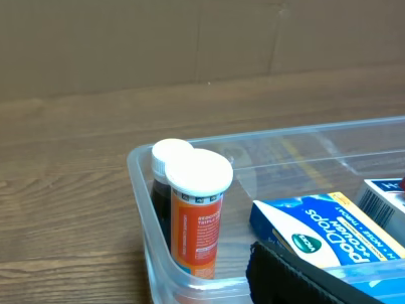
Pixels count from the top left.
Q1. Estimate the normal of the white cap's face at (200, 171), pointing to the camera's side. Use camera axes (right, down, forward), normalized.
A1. [0.05, -0.80, -0.60]

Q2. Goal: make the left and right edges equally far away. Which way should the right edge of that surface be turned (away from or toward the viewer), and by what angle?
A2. turn it toward the viewer by 5 deg

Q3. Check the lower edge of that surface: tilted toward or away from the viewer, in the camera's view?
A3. toward the viewer

